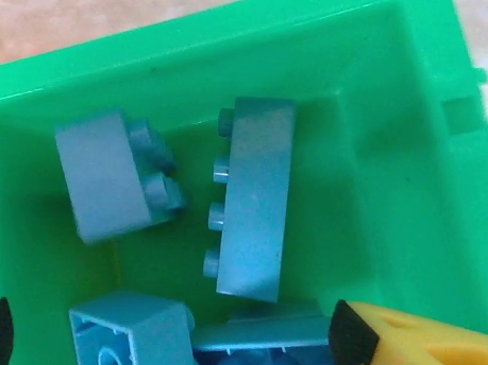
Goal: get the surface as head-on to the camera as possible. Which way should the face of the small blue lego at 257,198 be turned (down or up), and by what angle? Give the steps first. Normal (right, down, forward): [-0.06, -0.08, -1.00]
Result: Turn it down by 2 degrees
